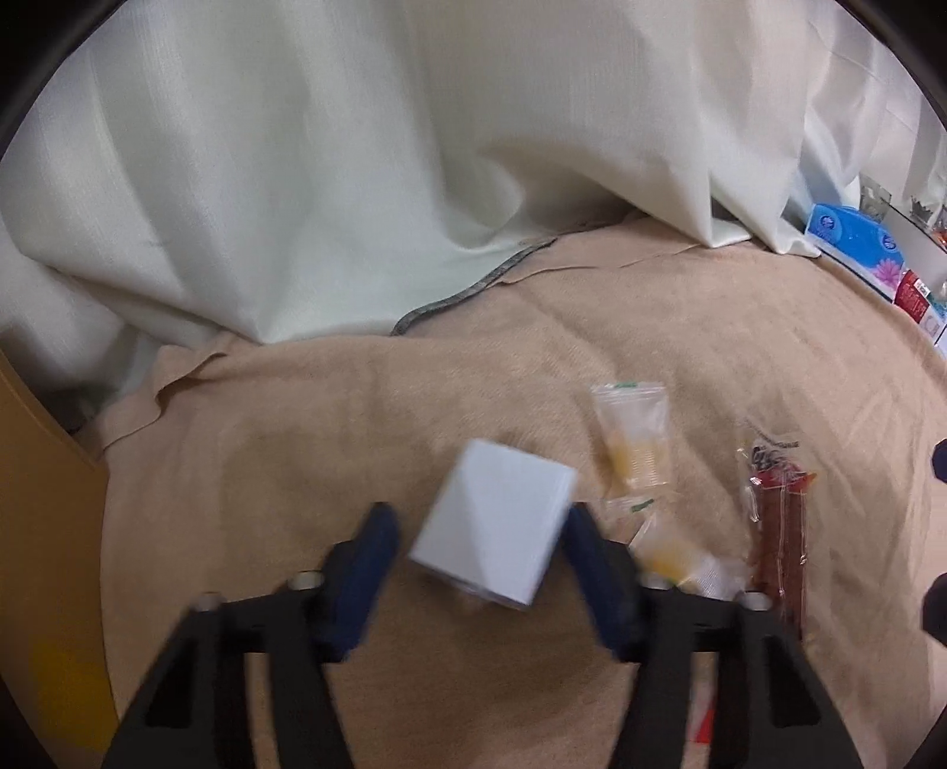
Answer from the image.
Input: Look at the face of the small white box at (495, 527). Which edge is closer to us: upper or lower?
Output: lower
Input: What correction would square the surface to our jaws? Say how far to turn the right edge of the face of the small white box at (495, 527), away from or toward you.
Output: turn it 6° away from me
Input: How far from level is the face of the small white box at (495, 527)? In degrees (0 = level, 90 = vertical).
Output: 1°
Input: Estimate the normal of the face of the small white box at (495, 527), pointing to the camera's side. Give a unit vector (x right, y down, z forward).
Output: x=-0.10, y=-0.63, z=-0.77
